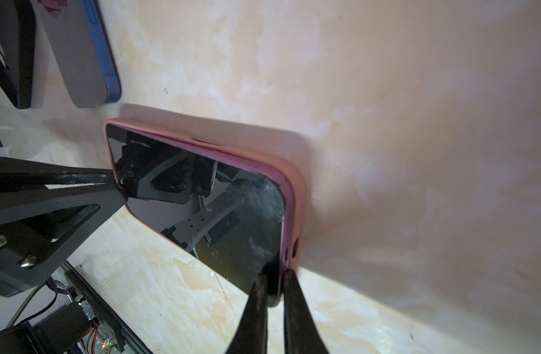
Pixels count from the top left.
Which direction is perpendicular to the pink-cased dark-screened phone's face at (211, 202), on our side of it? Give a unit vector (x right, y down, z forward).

[-0.52, 0.30, -0.80]

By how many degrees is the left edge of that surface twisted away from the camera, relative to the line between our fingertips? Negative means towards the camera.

31

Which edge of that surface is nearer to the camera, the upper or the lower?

upper

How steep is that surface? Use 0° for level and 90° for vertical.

3°

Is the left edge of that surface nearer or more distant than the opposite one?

more distant

